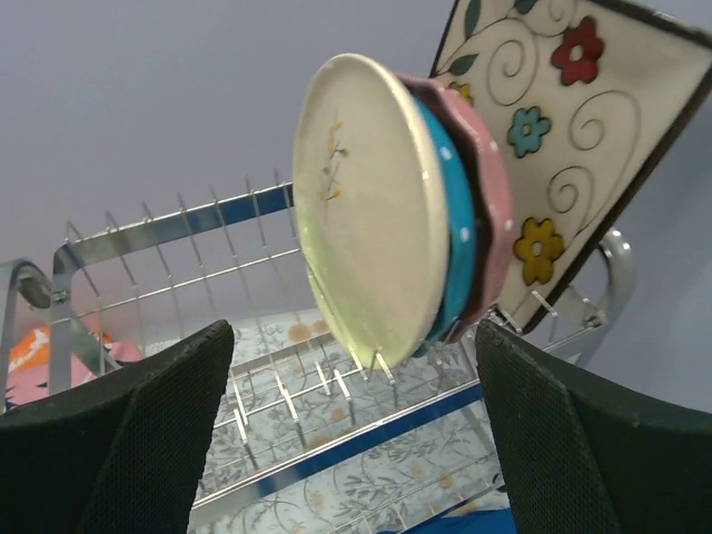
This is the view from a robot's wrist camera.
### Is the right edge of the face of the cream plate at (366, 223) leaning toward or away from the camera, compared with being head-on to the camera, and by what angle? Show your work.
Normal (right, down, forward): [-0.90, 0.16, -0.40]
Result: Toward by 64 deg.

